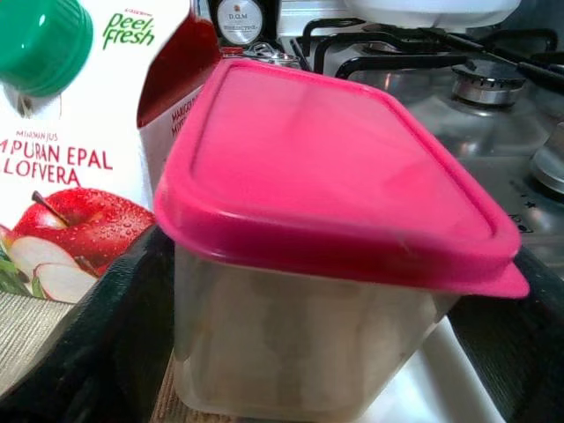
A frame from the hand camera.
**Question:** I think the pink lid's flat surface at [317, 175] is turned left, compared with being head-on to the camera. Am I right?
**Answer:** no

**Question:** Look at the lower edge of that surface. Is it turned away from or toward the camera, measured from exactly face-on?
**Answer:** toward

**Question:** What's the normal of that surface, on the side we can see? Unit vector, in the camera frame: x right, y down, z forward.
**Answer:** [0.20, -0.78, -0.59]

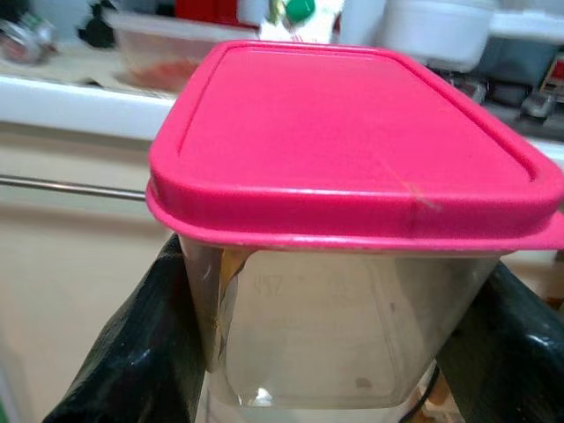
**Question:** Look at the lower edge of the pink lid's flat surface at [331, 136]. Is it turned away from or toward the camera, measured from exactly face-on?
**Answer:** toward

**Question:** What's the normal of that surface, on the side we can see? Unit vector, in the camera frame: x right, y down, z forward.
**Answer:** [0.05, -0.79, -0.62]

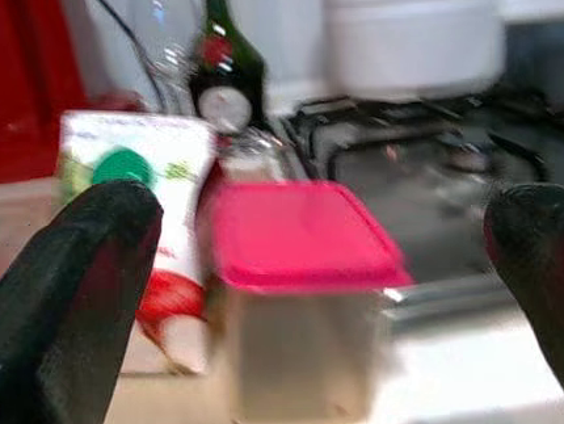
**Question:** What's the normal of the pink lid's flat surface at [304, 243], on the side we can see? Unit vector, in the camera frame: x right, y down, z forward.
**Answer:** [-0.02, -0.90, -0.44]

